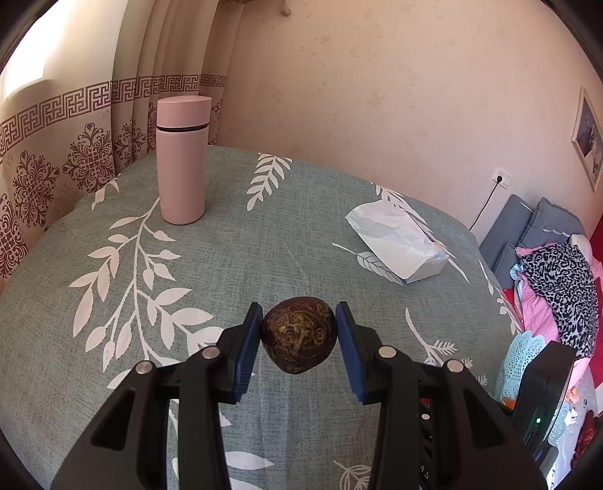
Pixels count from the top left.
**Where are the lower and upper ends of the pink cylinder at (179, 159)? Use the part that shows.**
(183, 224) and (182, 95)

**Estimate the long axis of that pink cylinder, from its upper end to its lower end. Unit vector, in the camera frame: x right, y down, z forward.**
x=-0.24, y=0.71, z=0.66

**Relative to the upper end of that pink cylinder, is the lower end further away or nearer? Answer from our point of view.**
further away

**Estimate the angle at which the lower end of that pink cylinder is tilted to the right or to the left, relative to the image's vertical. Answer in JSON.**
{"direction": "right", "degrees": 1}

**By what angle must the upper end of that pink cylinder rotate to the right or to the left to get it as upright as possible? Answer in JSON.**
{"turn": "none", "degrees": 0}

